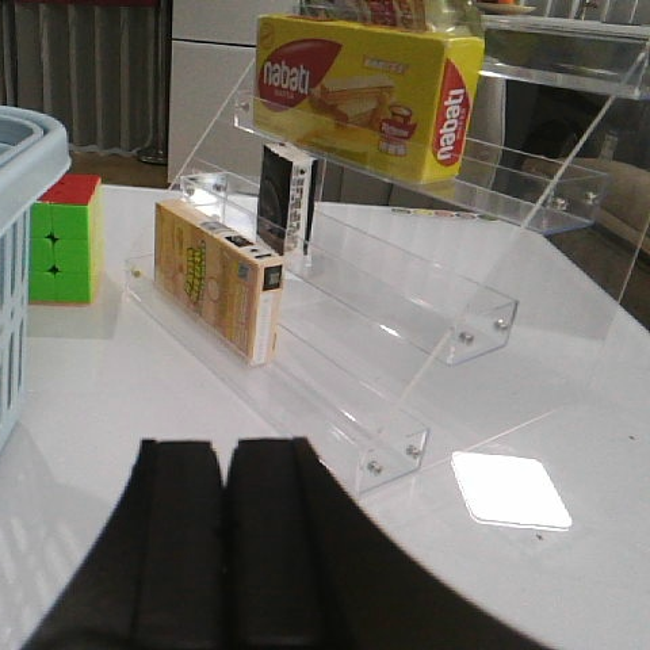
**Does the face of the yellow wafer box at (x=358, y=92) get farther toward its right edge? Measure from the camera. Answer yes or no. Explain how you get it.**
Normal (right, down, forward): [-0.74, 0.23, -0.63]
Result: no

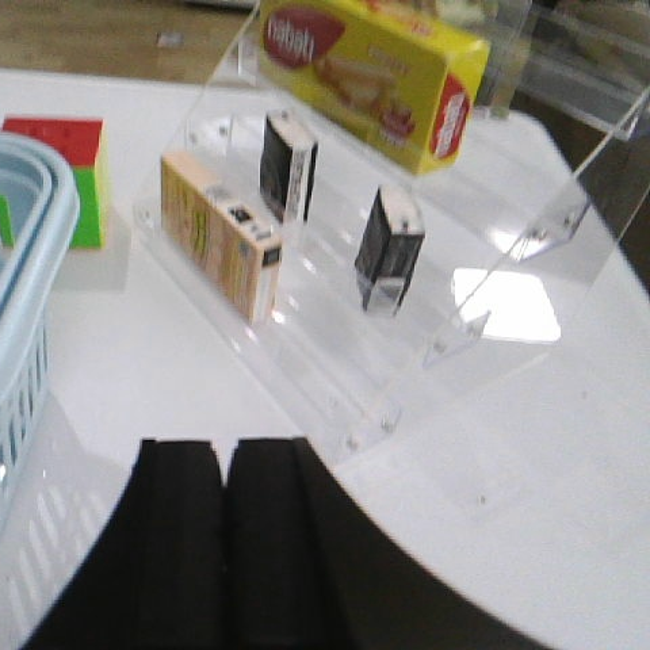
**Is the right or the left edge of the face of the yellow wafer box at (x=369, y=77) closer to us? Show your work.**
Normal (right, down, forward): [-0.76, 0.37, -0.53]
Result: right

